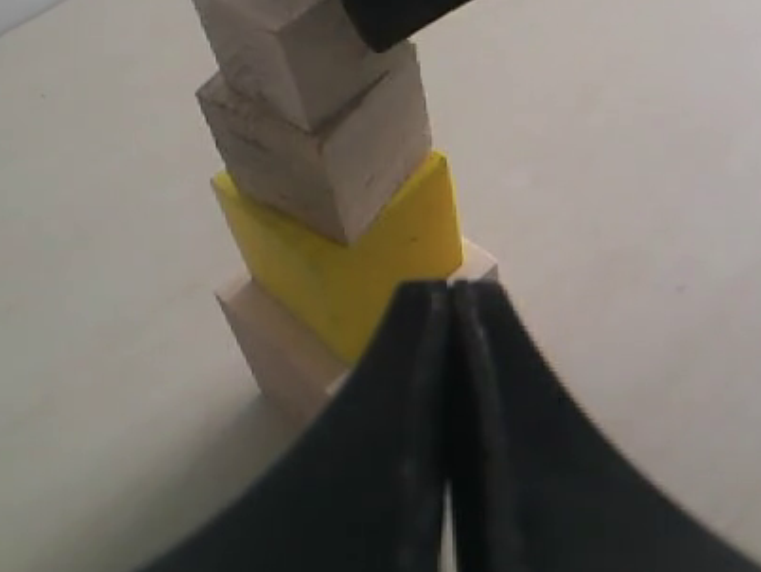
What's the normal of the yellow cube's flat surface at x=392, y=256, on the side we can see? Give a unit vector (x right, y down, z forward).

[0.63, 0.57, -0.53]

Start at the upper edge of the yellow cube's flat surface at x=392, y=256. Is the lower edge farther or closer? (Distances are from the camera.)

farther

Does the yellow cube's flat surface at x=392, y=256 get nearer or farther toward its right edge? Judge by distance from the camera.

farther

